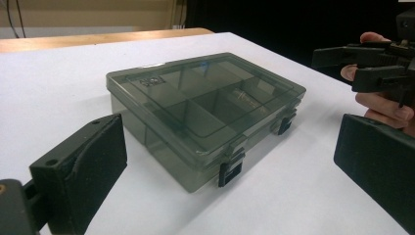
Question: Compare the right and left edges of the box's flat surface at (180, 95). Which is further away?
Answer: Right

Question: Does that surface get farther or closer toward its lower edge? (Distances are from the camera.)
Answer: Closer

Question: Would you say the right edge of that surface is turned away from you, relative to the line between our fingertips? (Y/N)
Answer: Y

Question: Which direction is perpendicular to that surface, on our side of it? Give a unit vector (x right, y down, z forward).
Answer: (0.19, -0.82, -0.53)

